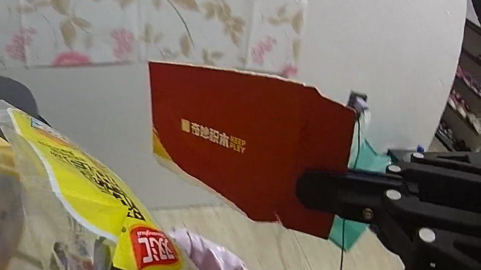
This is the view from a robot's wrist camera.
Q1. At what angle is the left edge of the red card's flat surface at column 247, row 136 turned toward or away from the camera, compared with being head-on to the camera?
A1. 37° away

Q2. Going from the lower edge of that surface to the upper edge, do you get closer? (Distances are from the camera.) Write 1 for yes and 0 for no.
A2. 1

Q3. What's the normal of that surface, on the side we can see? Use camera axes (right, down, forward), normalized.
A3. x=-0.60, y=0.24, z=-0.77

